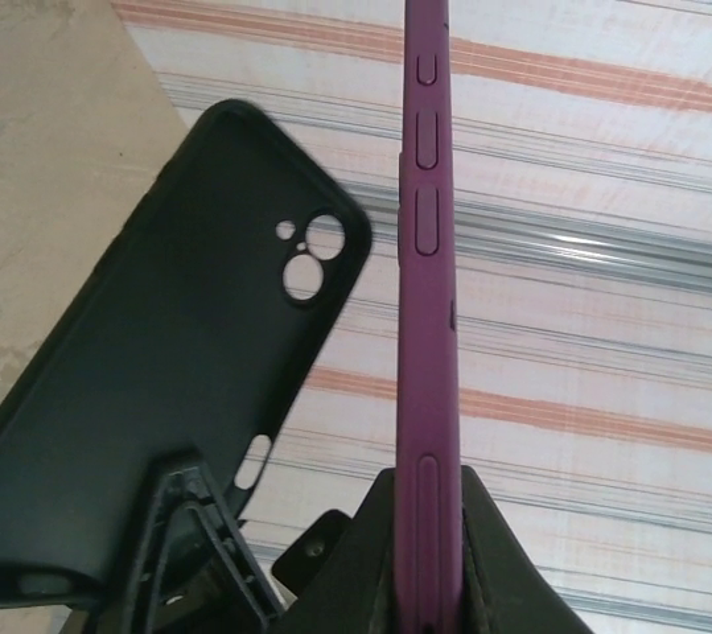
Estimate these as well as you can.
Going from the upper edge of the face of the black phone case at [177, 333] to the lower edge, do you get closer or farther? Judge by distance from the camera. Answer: Farther
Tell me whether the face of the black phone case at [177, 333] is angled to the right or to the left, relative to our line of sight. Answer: Right
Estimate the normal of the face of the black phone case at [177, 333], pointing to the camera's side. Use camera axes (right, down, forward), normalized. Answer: [0.68, 0.17, -0.71]
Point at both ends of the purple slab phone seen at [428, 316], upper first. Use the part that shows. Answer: [427, 0] and [428, 633]
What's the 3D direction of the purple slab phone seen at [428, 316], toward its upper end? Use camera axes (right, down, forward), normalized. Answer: [0.04, -0.96, 0.27]
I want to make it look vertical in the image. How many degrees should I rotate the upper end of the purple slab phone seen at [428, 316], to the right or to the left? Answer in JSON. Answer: {"turn": "none", "degrees": 0}
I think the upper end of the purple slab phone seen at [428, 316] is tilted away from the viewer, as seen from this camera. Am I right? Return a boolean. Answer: True
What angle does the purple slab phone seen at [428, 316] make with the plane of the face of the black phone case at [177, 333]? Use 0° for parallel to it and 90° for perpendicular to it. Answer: 19 deg
